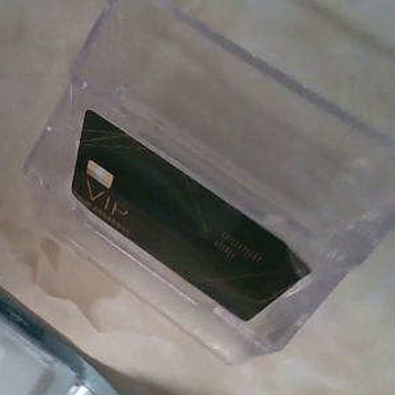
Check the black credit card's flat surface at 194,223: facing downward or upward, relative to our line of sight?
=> downward
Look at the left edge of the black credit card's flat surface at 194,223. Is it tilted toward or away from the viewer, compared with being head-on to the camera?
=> away from the viewer
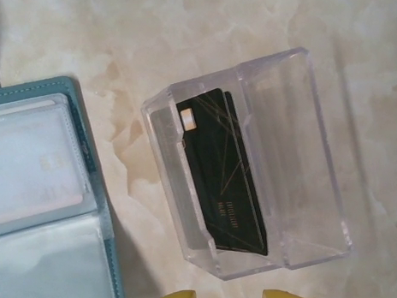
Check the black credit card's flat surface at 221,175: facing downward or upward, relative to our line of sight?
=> downward
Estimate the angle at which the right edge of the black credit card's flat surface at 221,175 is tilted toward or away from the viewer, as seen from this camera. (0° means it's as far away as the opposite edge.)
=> 39° toward the viewer
